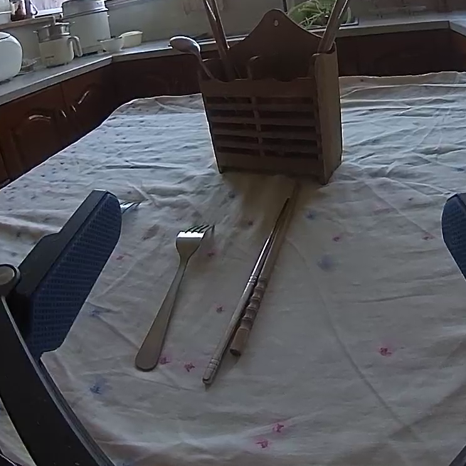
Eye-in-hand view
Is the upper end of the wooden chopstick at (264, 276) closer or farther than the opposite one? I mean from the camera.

farther

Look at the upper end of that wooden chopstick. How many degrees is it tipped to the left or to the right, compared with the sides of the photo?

21° right

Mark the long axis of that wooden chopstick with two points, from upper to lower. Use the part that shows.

(294, 197) and (233, 354)

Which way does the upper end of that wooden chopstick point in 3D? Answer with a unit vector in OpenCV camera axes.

x=0.31, y=-0.55, z=0.77

